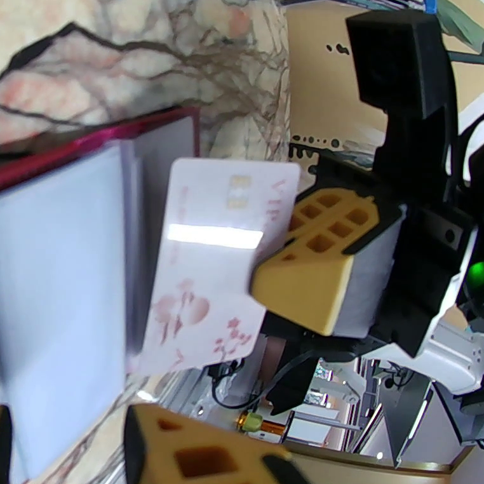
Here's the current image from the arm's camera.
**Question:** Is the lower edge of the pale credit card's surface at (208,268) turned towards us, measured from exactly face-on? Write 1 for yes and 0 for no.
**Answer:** 0

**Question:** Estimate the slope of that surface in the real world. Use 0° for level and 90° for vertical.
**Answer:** 45 degrees.

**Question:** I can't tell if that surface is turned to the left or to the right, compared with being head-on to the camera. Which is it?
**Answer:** Right.

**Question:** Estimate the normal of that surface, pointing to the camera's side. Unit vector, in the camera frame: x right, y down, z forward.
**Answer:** (0.50, 0.41, -0.76)

